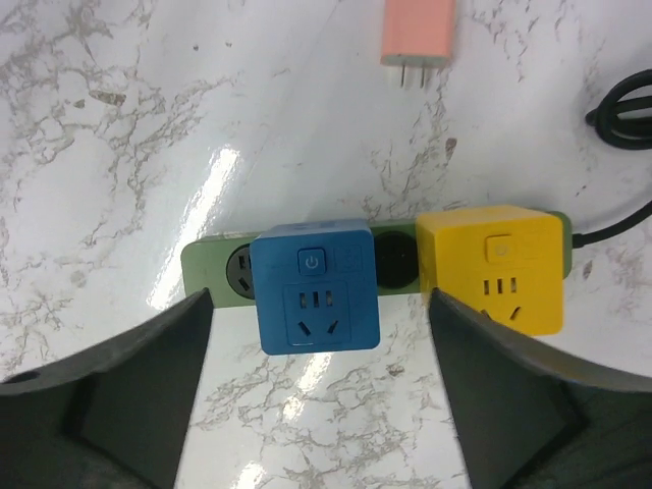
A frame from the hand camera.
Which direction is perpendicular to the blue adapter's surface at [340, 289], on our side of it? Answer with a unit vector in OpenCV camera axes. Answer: [-0.04, 0.15, -0.99]
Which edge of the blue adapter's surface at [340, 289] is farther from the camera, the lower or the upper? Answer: the lower edge
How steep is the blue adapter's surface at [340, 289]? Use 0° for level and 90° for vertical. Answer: 1°
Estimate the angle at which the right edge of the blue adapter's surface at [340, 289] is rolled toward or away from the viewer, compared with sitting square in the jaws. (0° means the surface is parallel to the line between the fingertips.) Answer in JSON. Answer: {"direction": "toward", "degrees": 3}
